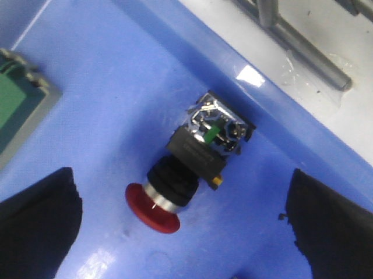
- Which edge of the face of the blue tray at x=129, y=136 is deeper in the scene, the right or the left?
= The left edge
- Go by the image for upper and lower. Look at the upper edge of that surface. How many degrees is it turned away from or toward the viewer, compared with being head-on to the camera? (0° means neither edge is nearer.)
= Toward the viewer by 5 degrees
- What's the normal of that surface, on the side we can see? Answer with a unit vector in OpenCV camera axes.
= x=-0.15, y=0.10, z=-0.98
